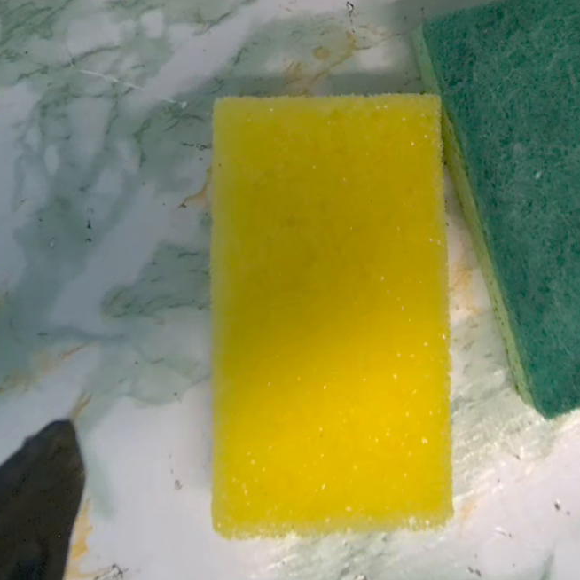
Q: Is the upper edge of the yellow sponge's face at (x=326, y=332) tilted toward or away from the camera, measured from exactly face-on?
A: Toward the camera.
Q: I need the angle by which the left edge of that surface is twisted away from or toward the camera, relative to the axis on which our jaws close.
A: Toward the camera by 4°.
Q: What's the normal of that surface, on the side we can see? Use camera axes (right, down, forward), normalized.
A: (-0.04, 0.17, -0.98)
